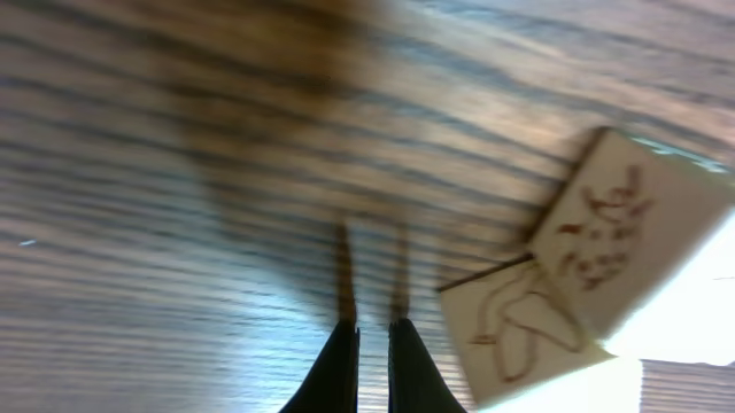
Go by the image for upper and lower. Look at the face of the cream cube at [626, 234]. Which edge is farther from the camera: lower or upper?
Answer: upper
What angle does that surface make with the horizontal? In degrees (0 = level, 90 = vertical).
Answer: 86 degrees
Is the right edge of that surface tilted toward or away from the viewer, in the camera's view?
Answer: toward
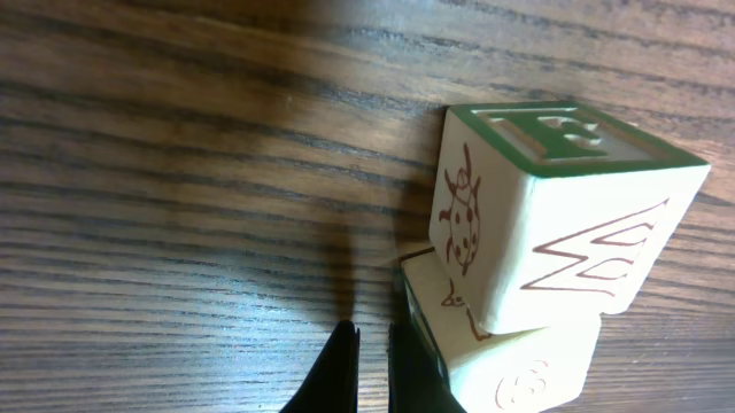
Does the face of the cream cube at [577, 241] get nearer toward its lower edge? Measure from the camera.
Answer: no
